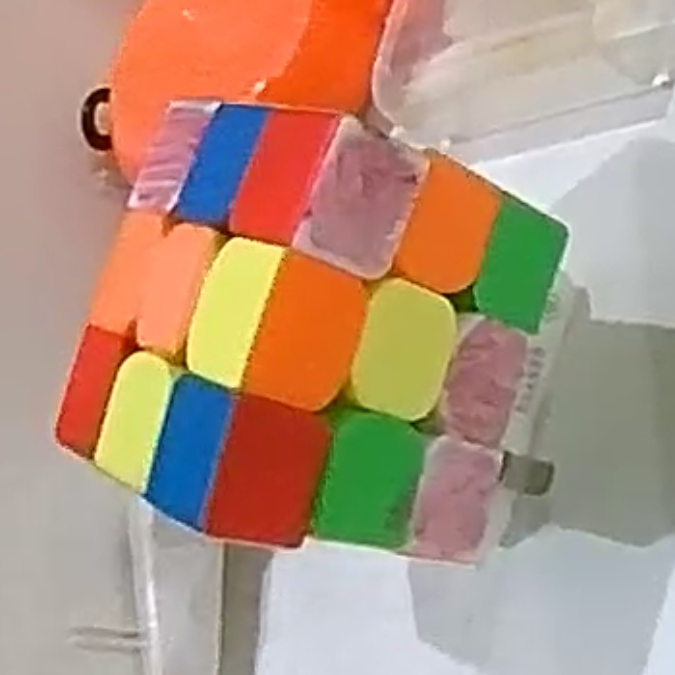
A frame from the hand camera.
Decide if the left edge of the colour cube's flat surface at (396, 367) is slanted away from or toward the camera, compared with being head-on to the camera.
Toward.
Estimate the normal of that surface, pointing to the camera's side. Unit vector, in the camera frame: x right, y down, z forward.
[0.58, 0.14, -0.80]
